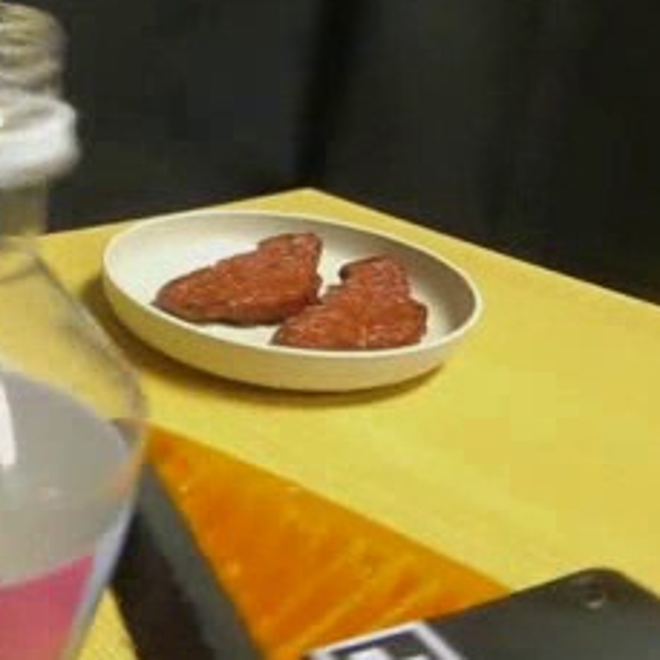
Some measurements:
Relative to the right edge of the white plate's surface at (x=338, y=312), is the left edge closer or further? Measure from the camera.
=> closer
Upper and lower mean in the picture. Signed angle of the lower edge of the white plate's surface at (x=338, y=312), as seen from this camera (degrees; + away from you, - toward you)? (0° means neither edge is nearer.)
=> -65
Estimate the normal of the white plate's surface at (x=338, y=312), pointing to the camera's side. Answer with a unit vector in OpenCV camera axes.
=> x=0.20, y=-0.88, z=-0.44
